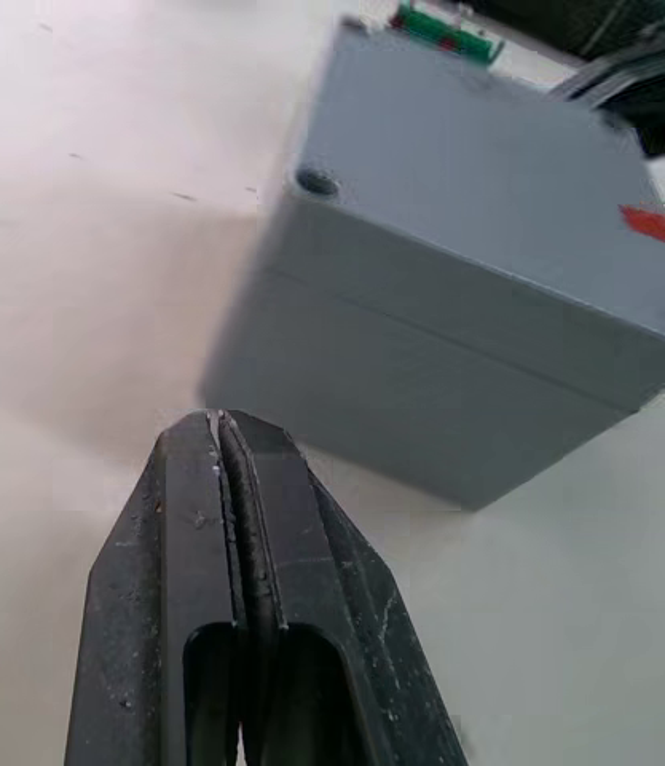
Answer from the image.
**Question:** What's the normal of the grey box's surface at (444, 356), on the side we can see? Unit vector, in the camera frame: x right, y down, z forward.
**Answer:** [-0.08, 0.70, -0.71]

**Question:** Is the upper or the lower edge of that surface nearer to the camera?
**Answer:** Upper

